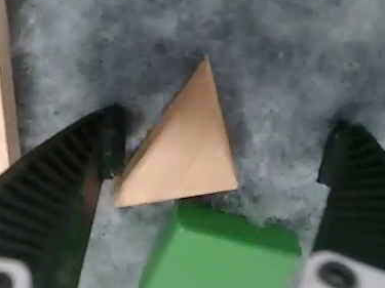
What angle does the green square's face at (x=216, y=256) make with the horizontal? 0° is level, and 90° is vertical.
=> 2 degrees.
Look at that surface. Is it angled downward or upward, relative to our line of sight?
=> Down.
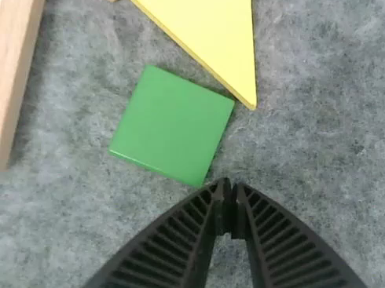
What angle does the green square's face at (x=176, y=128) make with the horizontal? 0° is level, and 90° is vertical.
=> 1 degree.
